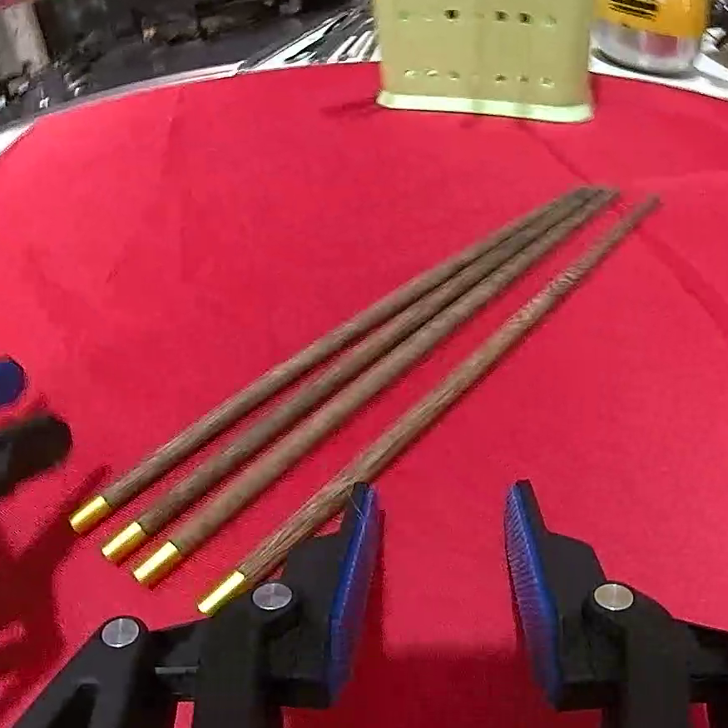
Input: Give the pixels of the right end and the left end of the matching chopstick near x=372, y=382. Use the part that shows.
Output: x=612, y=188 and x=139, y=581
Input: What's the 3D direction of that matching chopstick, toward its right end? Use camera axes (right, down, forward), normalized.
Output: (0.73, -0.58, 0.36)
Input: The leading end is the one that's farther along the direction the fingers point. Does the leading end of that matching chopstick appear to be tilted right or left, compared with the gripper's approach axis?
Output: Right.
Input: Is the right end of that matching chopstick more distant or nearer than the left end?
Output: More distant.
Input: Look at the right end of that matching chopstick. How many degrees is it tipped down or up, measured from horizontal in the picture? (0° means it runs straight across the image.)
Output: Up by 40 degrees.
